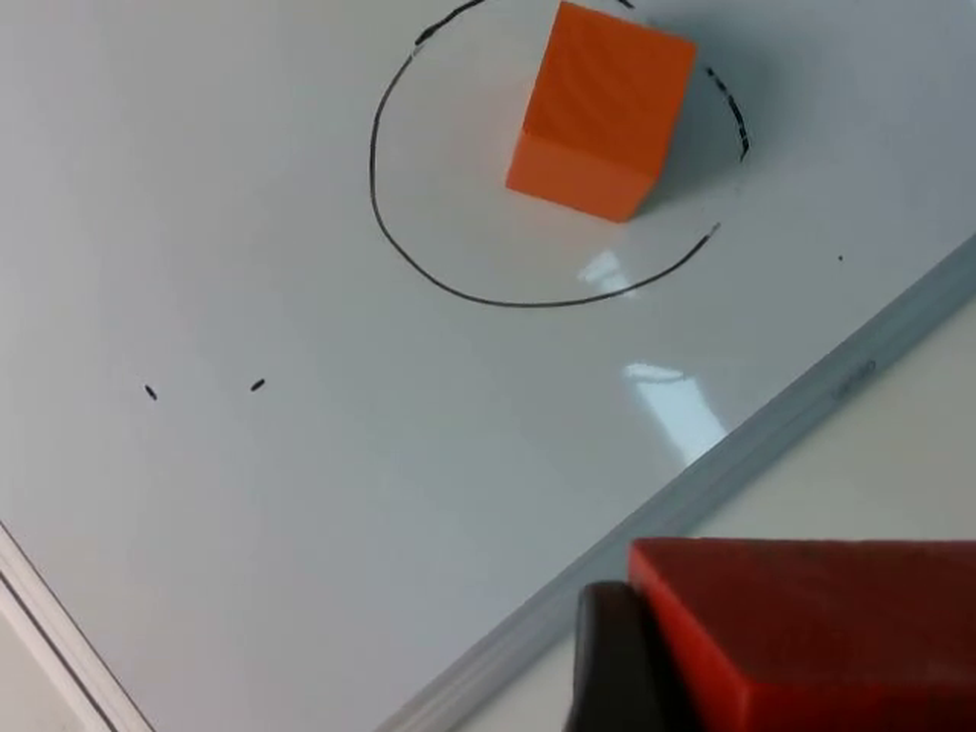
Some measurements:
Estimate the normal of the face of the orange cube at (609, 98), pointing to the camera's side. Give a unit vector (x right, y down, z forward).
x=0.06, y=-0.13, z=-0.99
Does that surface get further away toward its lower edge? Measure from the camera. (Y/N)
N
